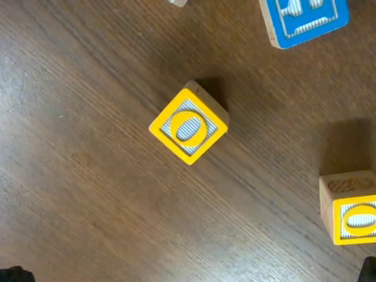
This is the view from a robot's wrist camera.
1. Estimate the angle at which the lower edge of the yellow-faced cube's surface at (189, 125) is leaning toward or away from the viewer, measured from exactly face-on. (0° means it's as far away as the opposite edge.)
14° away
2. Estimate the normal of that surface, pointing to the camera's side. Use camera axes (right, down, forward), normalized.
(-0.11, 0.29, -0.95)
